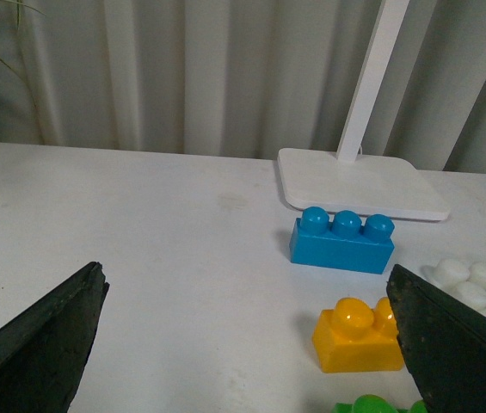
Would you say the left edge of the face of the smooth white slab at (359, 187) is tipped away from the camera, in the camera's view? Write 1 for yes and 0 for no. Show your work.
Normal (right, down, forward): x=0.12, y=-0.83, z=-0.55
Result: 0
